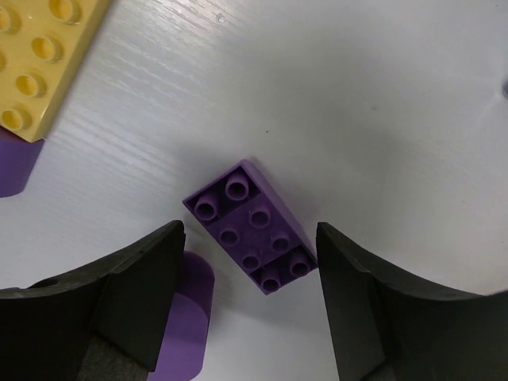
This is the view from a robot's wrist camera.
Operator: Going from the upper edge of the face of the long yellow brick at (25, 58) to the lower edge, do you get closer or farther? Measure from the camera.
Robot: farther
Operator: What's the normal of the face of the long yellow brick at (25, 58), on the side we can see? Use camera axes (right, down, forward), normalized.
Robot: (0.04, 0.44, -0.90)
